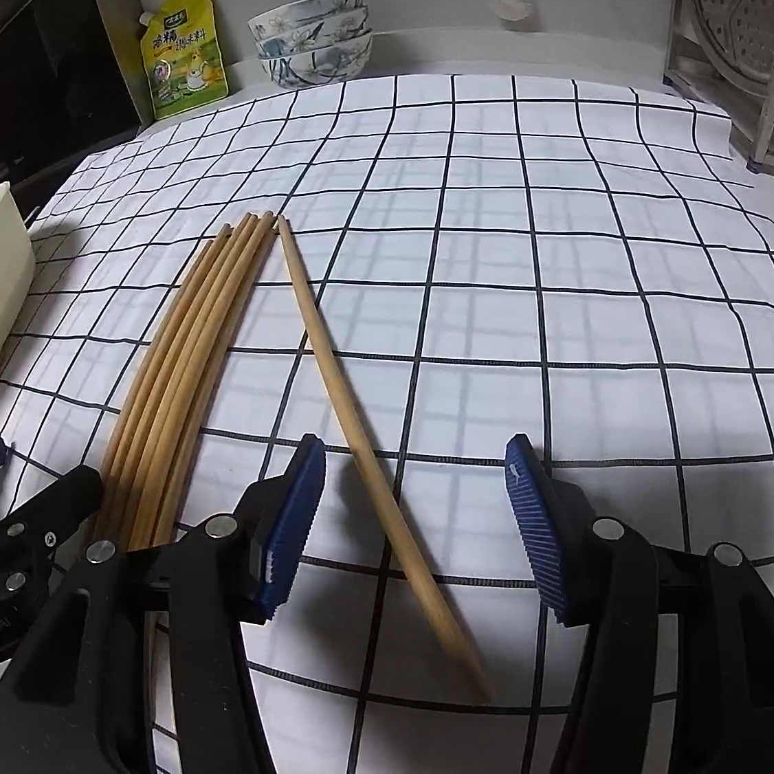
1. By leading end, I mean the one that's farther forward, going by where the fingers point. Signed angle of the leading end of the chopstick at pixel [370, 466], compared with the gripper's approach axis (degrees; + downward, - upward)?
-35
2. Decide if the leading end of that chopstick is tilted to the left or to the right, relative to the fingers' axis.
left
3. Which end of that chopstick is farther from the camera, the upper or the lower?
upper
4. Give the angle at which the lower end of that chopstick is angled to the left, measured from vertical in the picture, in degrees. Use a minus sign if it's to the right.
-23
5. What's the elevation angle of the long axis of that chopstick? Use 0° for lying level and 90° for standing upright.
0 deg
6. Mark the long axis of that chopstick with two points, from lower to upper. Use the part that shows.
[484, 702] and [277, 216]
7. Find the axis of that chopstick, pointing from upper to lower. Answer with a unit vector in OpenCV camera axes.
(0.37, 0.76, -0.54)
